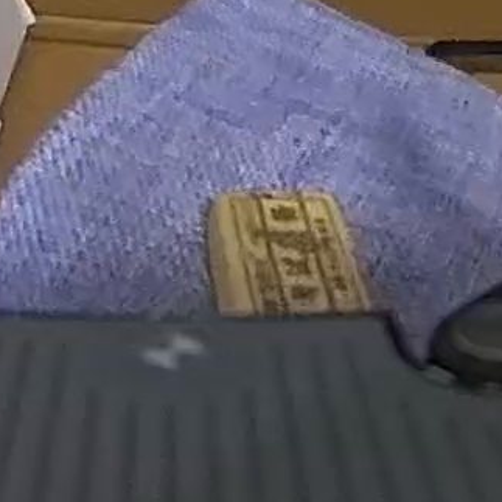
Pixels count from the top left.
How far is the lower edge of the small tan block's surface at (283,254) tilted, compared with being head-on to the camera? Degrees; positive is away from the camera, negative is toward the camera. -41
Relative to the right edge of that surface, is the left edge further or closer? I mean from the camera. closer
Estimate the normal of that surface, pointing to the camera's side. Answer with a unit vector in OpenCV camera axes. [0.12, -0.66, -0.74]
